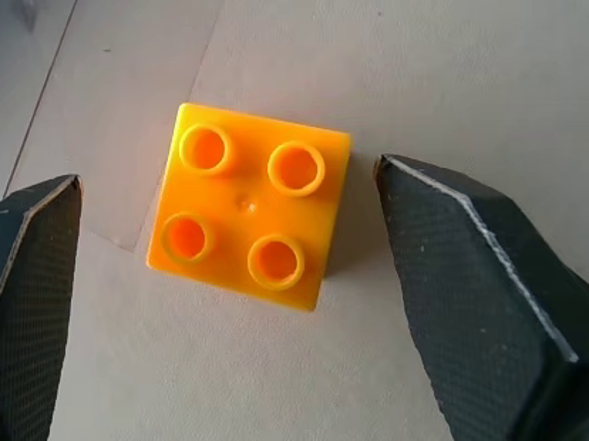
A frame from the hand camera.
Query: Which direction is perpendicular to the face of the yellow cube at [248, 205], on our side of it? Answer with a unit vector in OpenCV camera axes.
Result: x=-0.11, y=0.06, z=-0.99
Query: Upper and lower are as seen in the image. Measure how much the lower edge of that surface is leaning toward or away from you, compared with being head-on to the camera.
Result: away from me by 2 degrees
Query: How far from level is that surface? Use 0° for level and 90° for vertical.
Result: 4 degrees
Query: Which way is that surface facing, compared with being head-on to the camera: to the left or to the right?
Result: to the left
